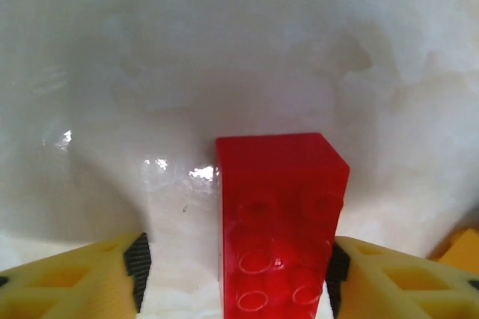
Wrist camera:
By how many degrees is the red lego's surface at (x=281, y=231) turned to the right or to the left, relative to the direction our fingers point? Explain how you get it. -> Normal (right, down, forward): [0.14, 0.46, -0.87]
Fingers: [-0.01, -0.49, 0.87]
Result: right by 8°
